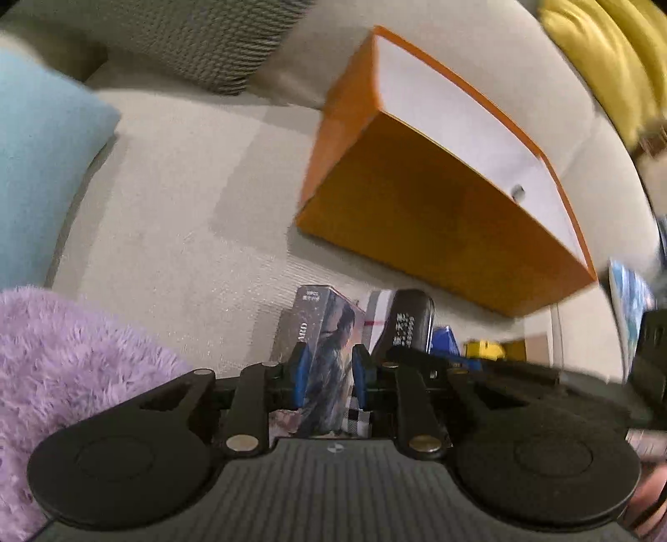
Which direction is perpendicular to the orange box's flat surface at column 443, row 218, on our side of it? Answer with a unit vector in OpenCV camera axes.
[-0.11, 0.85, -0.52]
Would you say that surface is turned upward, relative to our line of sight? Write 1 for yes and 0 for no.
0
